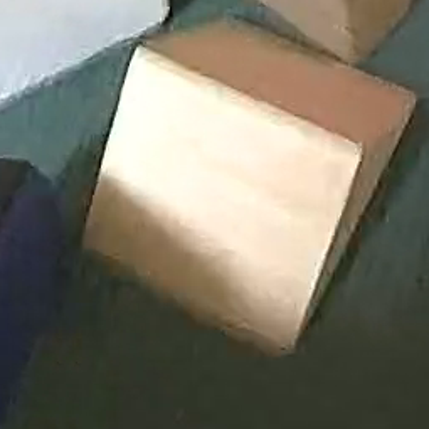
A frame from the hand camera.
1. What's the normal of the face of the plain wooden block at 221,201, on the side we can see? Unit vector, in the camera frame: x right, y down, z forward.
x=-0.39, y=0.31, z=-0.87
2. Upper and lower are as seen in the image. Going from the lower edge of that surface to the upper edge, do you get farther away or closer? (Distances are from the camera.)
closer
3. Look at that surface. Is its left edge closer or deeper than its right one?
deeper
